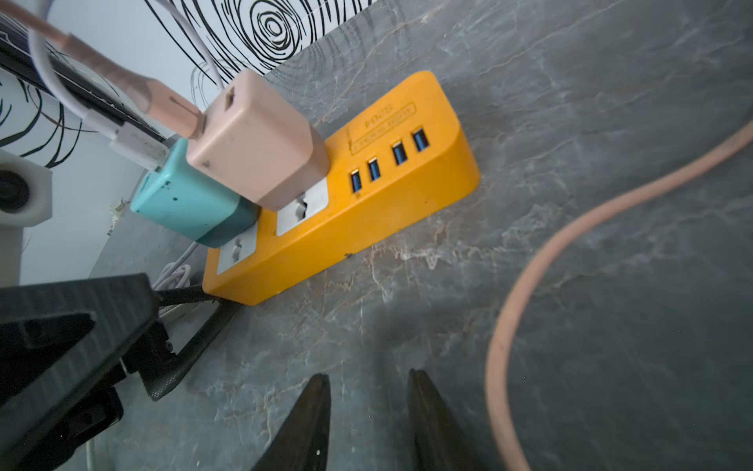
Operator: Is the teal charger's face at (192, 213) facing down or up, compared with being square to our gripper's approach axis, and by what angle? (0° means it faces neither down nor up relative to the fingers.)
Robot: Down by 27 deg
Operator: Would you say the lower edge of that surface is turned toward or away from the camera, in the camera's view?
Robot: Away from the camera
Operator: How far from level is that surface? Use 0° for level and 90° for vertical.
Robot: 87 deg
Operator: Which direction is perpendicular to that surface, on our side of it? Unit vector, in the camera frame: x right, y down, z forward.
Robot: x=0.17, y=0.80, z=-0.58
